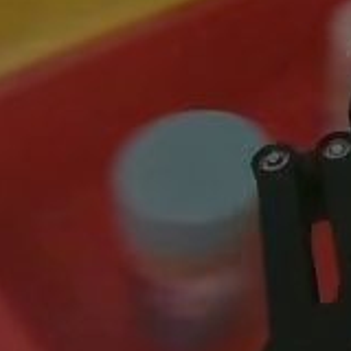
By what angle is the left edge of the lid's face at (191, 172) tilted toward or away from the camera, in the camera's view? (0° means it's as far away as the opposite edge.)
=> 2° away from the camera.
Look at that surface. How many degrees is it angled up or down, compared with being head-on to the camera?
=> 39° up.
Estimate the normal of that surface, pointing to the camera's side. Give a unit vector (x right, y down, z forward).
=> (-0.04, -0.62, -0.78)
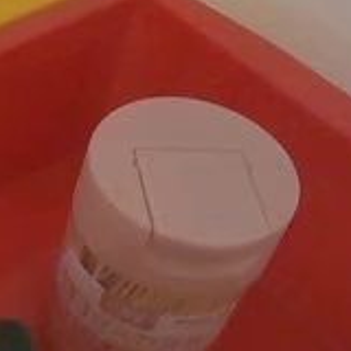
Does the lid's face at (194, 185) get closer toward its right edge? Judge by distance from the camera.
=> No.
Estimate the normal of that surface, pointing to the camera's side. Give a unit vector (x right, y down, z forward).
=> (0.24, -0.65, -0.72)
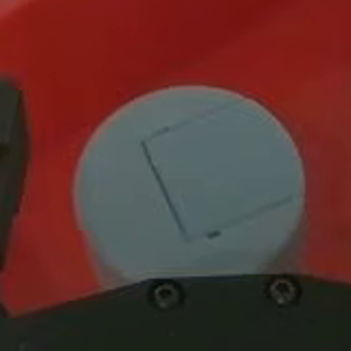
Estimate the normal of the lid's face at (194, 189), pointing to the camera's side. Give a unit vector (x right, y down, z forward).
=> (-0.09, -0.53, -0.85)
